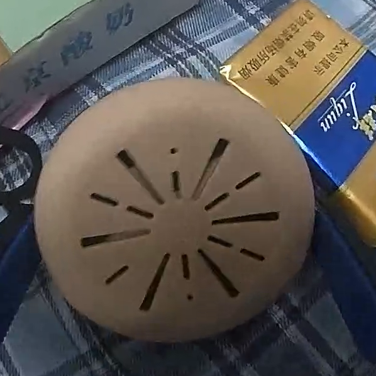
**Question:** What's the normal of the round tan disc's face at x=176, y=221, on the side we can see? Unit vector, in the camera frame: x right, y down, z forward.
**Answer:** (0.12, 0.15, -0.98)

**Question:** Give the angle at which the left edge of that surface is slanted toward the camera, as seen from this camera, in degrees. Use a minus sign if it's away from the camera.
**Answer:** 5

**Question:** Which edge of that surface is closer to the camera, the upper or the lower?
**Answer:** Upper.

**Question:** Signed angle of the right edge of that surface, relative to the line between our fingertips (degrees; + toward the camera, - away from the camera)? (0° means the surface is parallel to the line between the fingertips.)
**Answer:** -5

